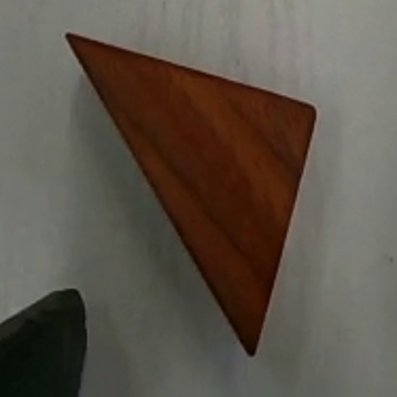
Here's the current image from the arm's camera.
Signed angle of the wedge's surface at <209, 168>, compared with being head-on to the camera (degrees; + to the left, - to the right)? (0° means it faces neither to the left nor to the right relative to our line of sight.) -1
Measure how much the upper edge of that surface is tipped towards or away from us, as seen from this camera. away by 5°
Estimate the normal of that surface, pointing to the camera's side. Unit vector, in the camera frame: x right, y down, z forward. x=0.01, y=-0.06, z=-1.00
